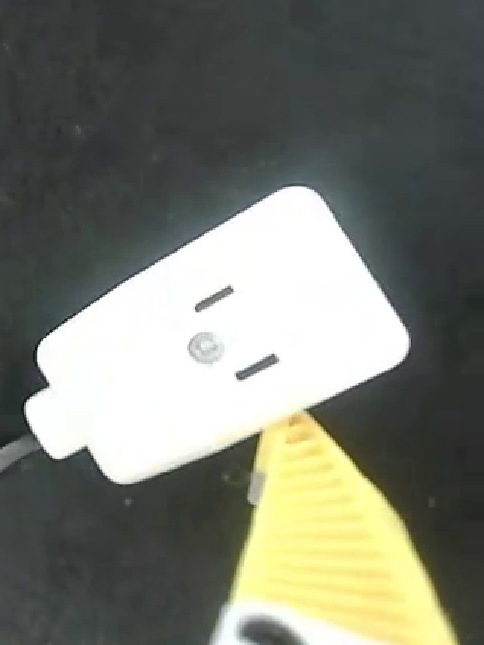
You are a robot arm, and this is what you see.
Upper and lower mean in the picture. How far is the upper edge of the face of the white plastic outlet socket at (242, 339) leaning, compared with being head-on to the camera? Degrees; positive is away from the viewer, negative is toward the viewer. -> -7
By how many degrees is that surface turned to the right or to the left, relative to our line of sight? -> to the right by 3 degrees
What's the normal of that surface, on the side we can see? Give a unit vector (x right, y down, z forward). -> (0.05, 0.10, -0.99)
